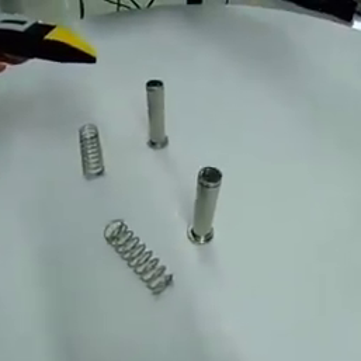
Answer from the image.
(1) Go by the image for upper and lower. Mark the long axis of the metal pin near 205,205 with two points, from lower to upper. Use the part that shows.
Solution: 199,244 and 210,167
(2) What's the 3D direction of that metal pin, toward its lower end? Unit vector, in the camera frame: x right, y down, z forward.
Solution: [-0.01, 0.65, 0.76]
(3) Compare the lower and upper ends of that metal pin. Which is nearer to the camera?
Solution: upper
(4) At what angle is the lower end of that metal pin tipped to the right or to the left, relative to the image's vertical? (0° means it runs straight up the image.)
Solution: left by 9 degrees
